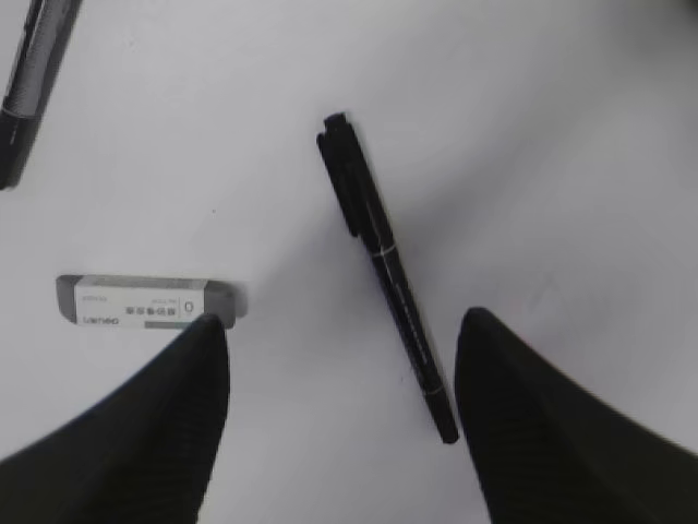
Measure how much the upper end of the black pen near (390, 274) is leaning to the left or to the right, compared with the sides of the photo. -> 21° left
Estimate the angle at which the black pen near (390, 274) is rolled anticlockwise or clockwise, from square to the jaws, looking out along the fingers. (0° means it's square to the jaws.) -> 21° anticlockwise
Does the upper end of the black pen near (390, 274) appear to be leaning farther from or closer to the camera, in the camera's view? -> closer
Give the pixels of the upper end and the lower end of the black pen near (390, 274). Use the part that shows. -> (329, 117) and (454, 442)
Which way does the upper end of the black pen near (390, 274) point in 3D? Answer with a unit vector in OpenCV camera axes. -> x=-0.35, y=-0.86, z=-0.38
